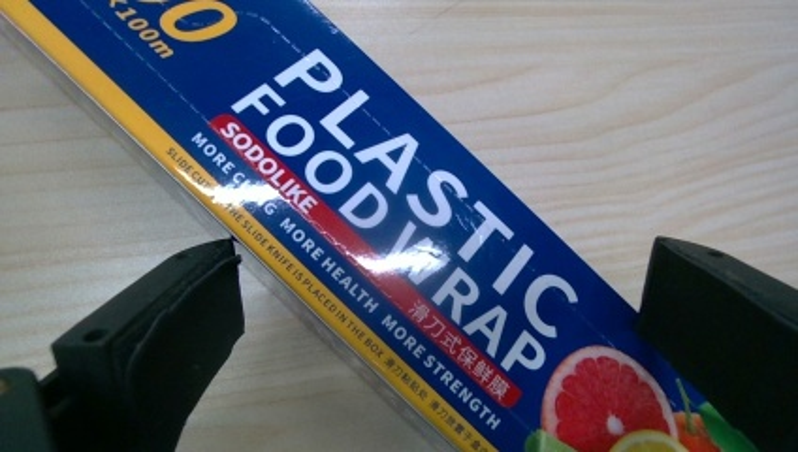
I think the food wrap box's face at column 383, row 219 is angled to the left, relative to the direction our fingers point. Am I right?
no
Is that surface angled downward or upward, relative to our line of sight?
upward
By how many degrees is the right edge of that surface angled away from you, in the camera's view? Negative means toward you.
12
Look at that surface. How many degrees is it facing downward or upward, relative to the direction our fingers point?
34° upward
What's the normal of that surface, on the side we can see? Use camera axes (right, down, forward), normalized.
x=0.24, y=-0.26, z=-0.94
